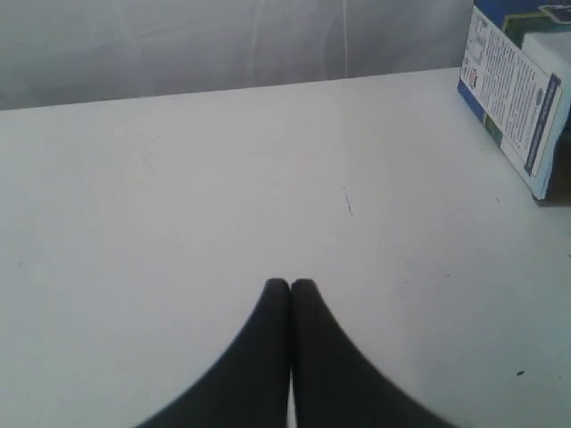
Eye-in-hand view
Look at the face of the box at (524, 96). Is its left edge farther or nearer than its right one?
Farther
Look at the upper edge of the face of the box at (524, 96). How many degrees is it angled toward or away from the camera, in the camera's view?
5 deg toward
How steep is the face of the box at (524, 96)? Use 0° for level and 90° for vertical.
90 deg
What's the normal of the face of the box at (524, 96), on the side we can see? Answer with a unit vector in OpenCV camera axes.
x=-1.00, y=0.09, z=0.03
